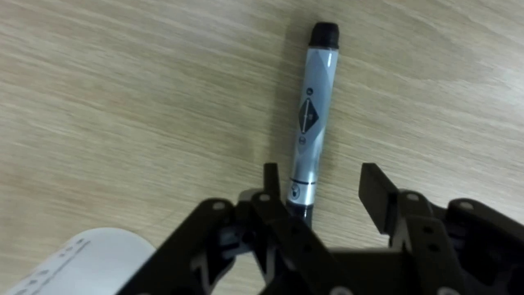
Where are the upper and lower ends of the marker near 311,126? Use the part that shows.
328,22 and 296,224
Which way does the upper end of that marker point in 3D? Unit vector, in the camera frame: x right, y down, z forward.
x=0.10, y=-0.95, z=-0.30
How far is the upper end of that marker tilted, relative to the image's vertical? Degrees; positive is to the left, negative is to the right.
-9
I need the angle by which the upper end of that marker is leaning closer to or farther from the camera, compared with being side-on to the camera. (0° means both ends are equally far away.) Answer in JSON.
{"direction": "closer", "degrees": 14}
